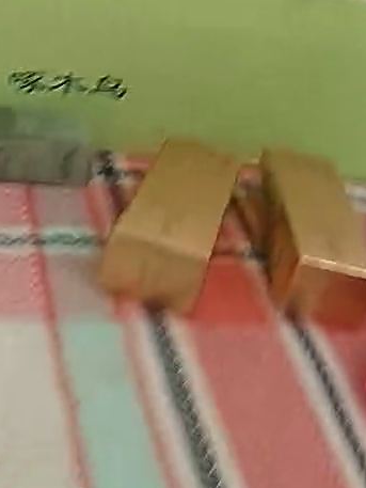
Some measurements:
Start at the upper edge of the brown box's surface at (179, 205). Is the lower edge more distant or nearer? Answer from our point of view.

nearer

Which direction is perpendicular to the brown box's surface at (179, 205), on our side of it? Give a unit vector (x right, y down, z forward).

x=0.24, y=-0.81, z=-0.54

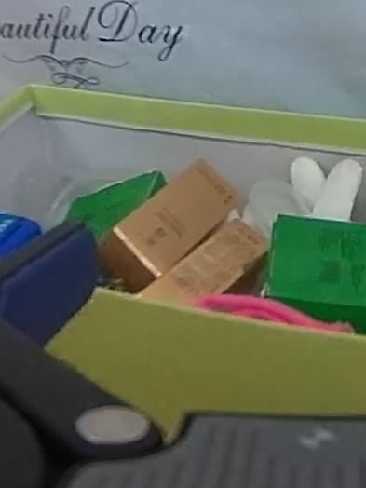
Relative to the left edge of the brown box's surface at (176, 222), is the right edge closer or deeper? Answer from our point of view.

deeper

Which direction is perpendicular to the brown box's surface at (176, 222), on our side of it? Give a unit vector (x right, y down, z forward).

x=0.50, y=-0.52, z=-0.69

